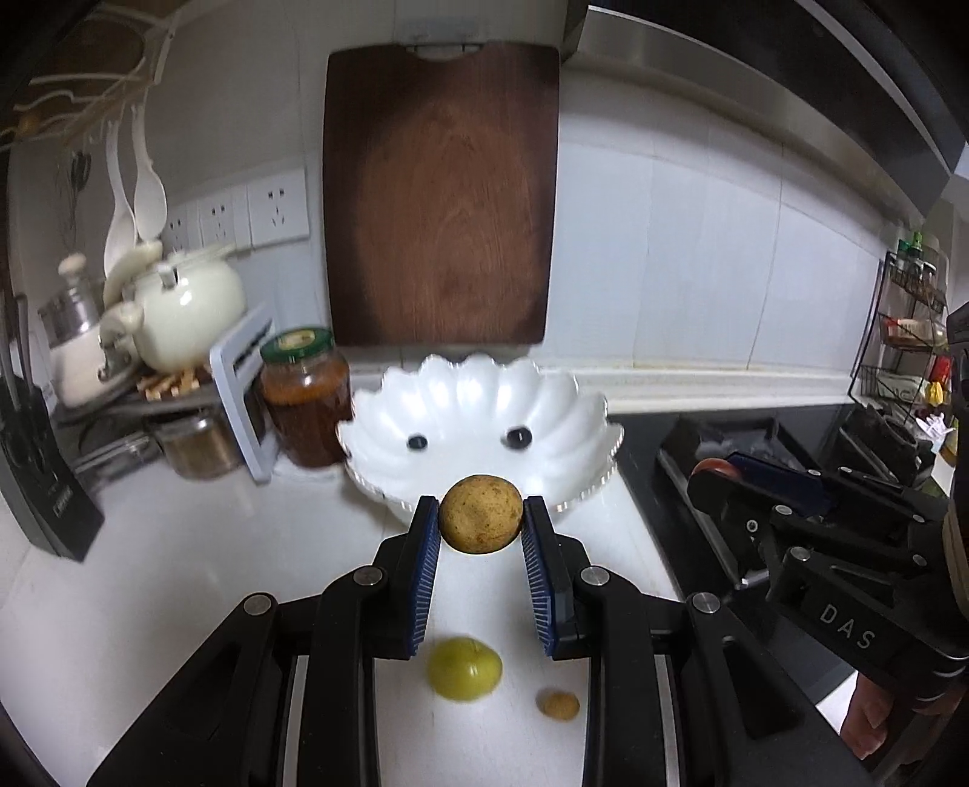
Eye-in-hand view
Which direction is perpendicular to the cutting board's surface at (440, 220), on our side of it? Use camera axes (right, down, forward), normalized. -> (0.06, 0.49, -0.87)
